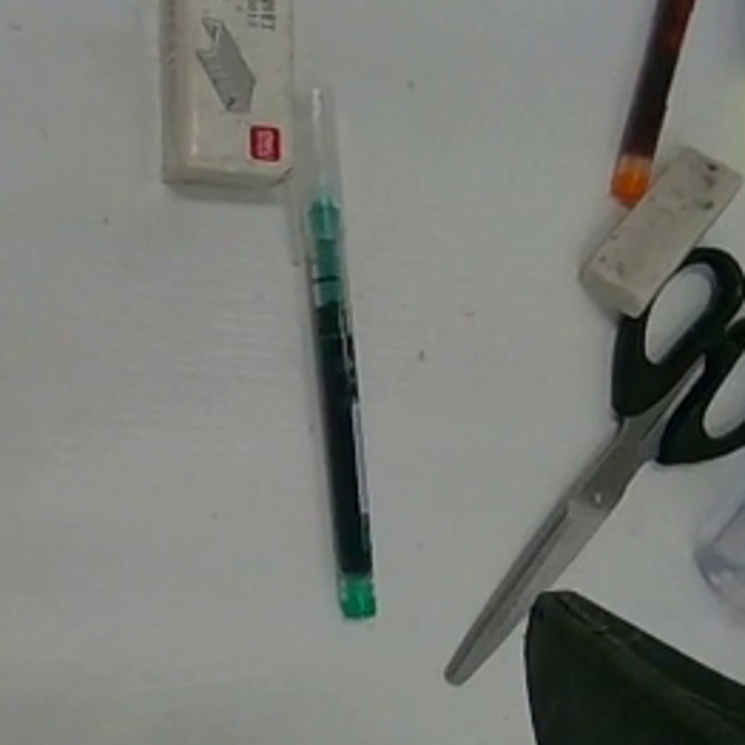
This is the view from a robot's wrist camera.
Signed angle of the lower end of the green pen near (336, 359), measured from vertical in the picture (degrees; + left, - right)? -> -5
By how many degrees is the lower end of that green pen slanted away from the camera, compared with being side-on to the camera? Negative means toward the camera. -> -1
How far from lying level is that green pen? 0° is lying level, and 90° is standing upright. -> 1°.
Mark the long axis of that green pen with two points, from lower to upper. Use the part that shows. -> (360, 619) and (311, 89)
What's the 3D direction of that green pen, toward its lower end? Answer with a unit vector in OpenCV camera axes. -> x=0.09, y=1.00, z=0.00
